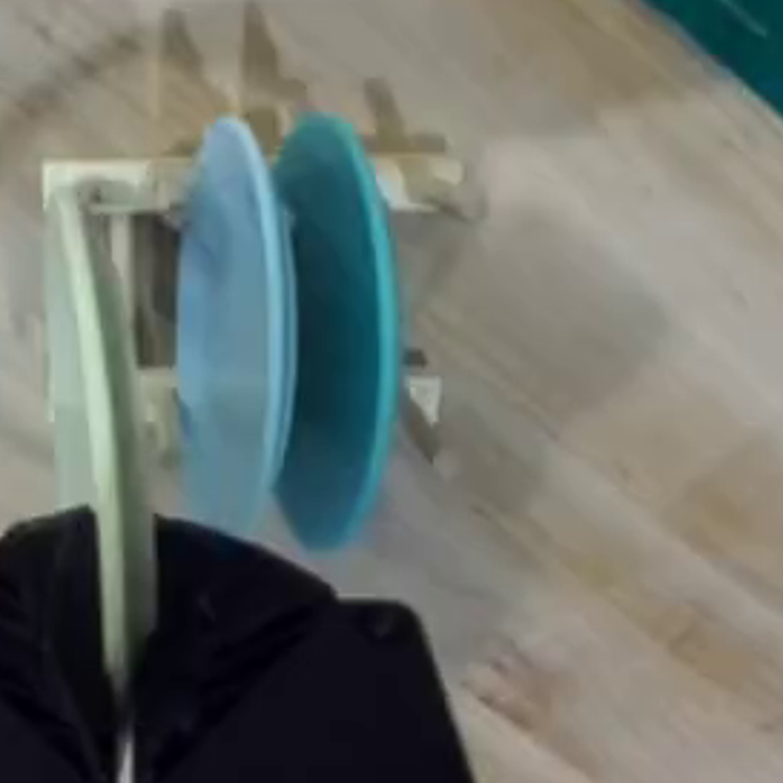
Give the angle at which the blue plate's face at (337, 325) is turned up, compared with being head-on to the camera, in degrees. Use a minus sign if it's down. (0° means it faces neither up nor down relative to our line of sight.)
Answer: 1
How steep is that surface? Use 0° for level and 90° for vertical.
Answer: 76 deg
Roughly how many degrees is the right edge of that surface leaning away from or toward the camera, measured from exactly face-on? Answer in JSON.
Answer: {"direction": "toward", "degrees": 66}
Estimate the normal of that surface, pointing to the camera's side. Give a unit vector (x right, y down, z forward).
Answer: [-0.89, 0.01, -0.45]
